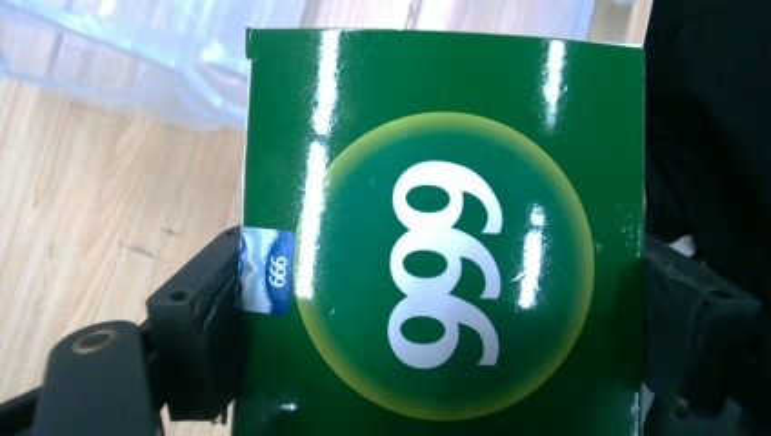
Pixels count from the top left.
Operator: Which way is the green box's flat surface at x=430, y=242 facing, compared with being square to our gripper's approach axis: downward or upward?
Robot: up
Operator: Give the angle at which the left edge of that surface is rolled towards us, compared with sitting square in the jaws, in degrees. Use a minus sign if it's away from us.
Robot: -2
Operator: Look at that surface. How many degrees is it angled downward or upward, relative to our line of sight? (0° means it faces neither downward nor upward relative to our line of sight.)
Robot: 4° down
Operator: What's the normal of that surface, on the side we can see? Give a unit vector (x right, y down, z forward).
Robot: (-0.03, 0.00, -1.00)
